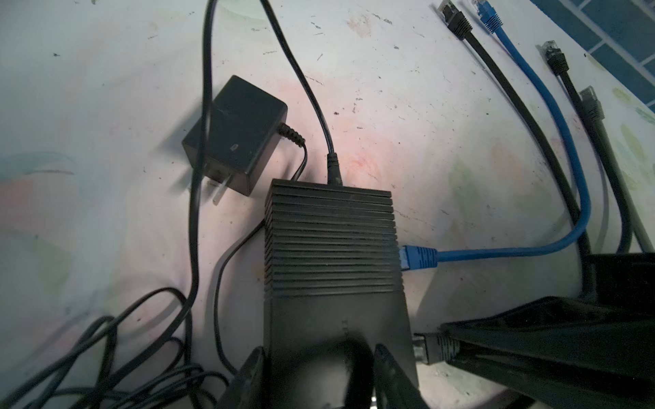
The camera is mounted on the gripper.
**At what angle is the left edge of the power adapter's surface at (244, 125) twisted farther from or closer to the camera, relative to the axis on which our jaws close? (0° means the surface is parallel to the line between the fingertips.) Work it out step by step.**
Normal (right, down, forward): x=0.27, y=-0.38, z=-0.88
Line between the fingertips: x=1.00, y=0.00, z=0.05
Result: Closer by 13 degrees.

